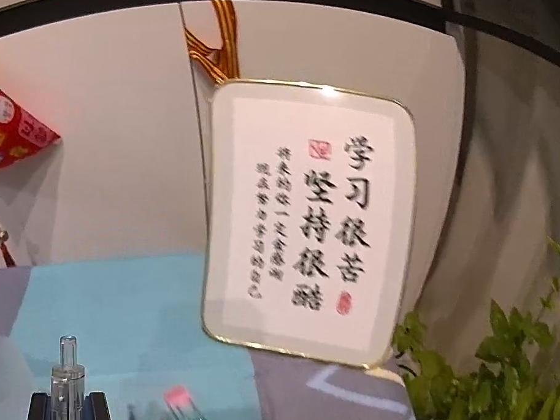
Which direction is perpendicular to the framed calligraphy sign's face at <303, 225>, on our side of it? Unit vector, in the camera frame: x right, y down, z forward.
[0.00, 0.05, -1.00]
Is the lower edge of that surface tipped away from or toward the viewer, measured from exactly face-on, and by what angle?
Away from the viewer by 5°
